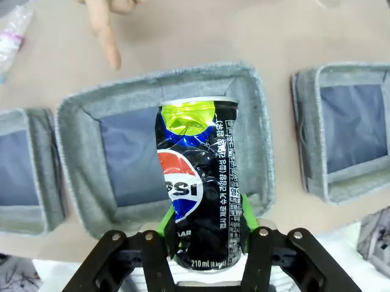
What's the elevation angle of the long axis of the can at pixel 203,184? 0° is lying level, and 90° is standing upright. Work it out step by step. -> Ends: upper 194,97; lower 211,270
Axis, lower to upper (right, down, forward): [-0.10, -0.99, -0.07]
Up: [0.02, 0.09, -1.00]
Result: 1°.
